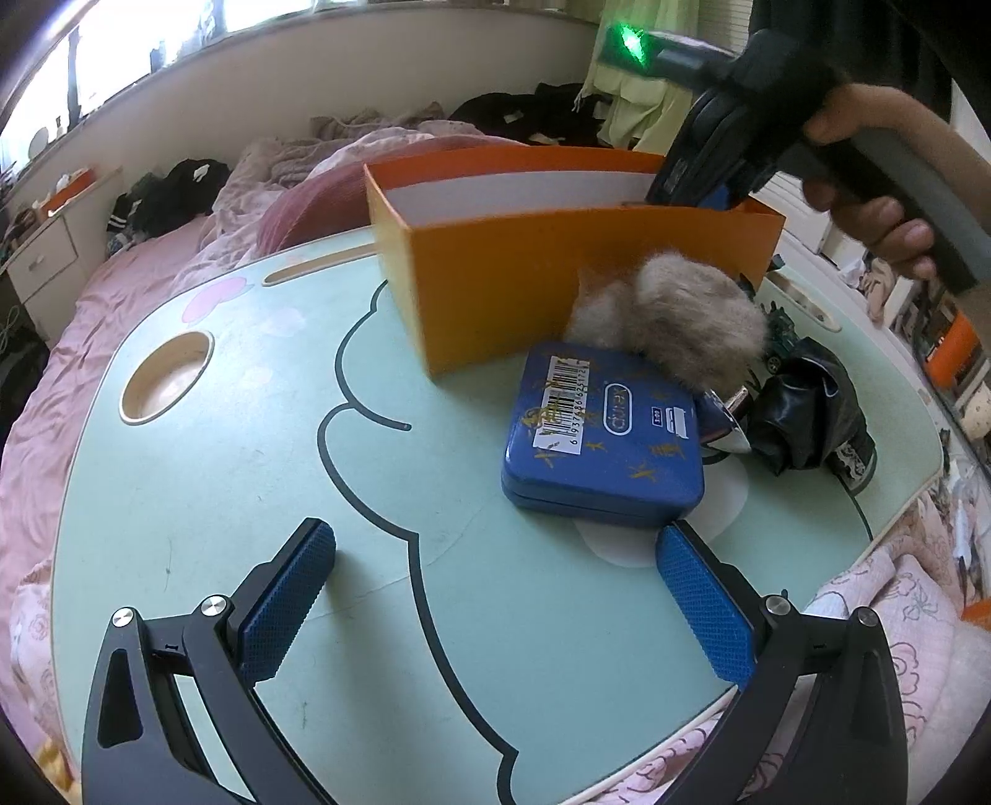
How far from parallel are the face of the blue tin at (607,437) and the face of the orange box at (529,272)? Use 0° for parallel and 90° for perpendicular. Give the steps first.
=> Normal (right, down, forward): (0.01, -0.64, -0.77)
Other normal: (0.38, 0.72, -0.58)
Result: 89°
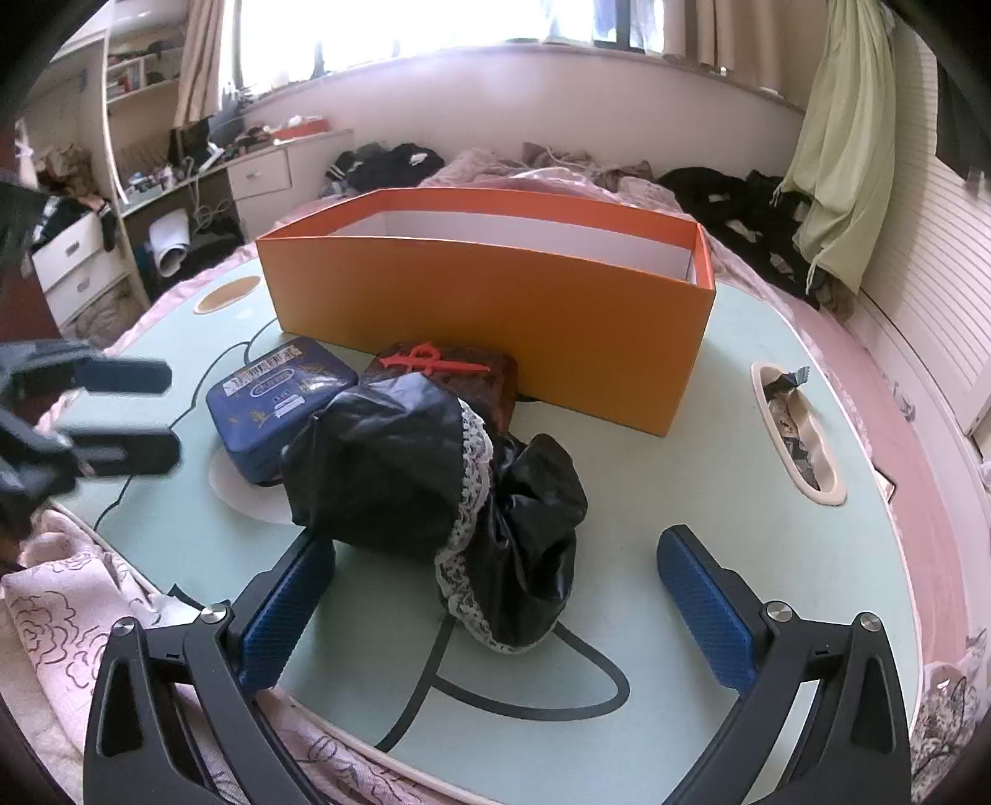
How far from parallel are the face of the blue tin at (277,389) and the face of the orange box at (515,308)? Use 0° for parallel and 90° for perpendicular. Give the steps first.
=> Normal (right, down, forward): (-0.01, -0.73, -0.69)
Other normal: (-0.40, 0.60, -0.69)
Result: 88°
